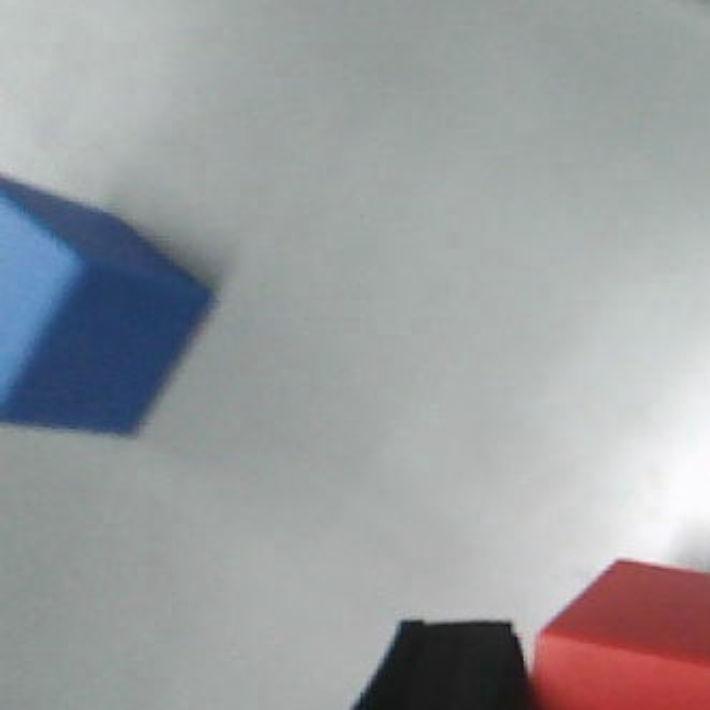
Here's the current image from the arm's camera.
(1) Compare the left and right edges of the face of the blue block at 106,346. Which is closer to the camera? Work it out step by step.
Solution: Normal (right, down, forward): (0.70, 0.53, -0.48)
Result: the left edge
